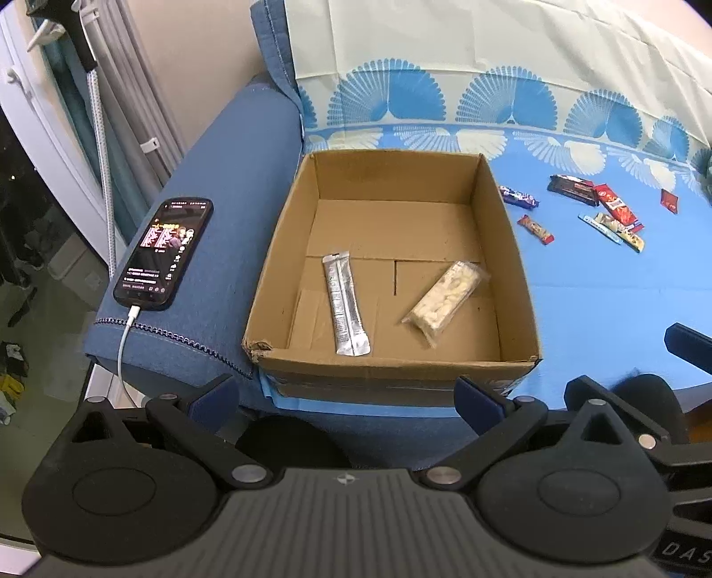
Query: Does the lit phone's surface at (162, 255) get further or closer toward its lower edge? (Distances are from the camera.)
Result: closer
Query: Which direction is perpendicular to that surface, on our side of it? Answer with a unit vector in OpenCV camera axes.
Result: (0.11, -0.57, -0.81)
